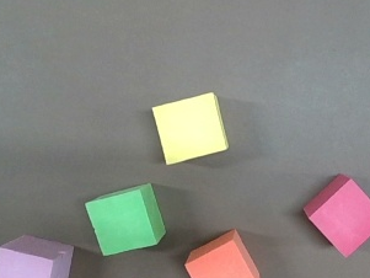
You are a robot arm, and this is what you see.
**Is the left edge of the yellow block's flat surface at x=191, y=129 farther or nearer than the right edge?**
Farther.

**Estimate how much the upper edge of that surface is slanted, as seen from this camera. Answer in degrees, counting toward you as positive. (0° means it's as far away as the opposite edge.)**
-1

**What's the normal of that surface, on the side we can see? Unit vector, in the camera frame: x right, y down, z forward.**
x=-0.17, y=0.00, z=-0.99

